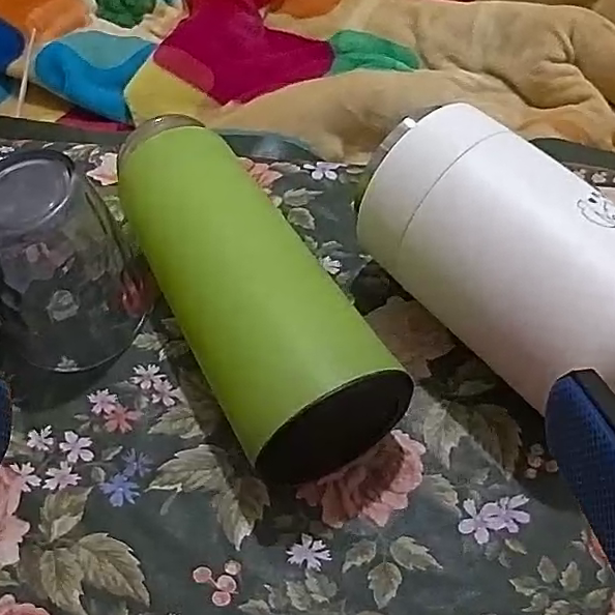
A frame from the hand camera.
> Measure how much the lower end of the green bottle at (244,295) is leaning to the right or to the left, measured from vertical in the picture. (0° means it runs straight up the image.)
30 deg to the right
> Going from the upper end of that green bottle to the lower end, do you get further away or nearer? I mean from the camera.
nearer
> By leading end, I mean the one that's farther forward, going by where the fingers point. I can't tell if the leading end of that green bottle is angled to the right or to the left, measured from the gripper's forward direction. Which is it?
to the left
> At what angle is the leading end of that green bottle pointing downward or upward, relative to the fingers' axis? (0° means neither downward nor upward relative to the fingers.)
28 deg upward
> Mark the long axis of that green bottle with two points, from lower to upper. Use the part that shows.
(346,464) and (147,123)
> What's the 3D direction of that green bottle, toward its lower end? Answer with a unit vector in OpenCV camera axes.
x=0.47, y=0.71, z=-0.53
